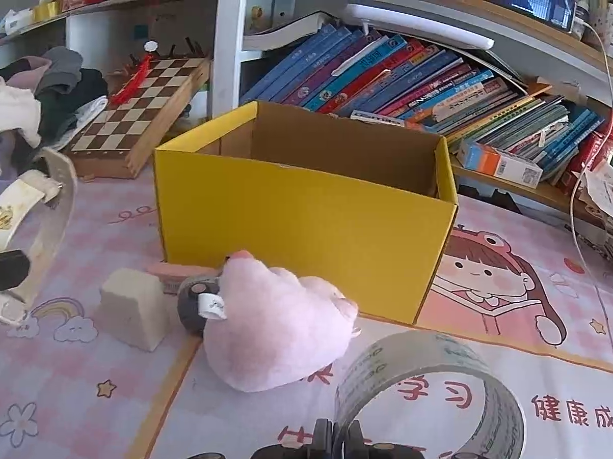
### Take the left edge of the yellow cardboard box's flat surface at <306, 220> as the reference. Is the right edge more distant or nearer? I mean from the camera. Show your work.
Normal (right, down, forward): [-0.26, 0.47, -0.84]
Result: Nearer

